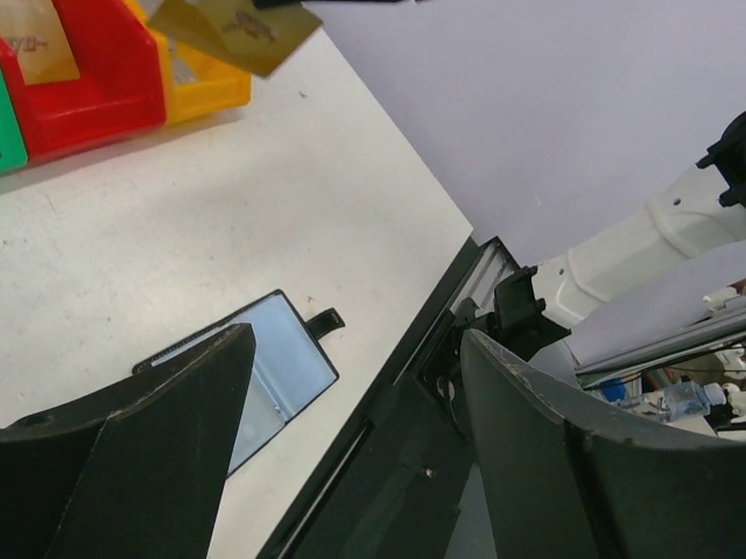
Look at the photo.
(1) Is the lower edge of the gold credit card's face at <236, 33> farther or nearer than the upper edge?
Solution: Farther.
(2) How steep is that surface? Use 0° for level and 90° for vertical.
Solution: 89 deg.
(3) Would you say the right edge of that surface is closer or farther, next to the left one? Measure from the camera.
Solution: Farther.
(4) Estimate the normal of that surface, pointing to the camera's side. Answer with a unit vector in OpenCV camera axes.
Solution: x=0.36, y=0.91, z=-0.21
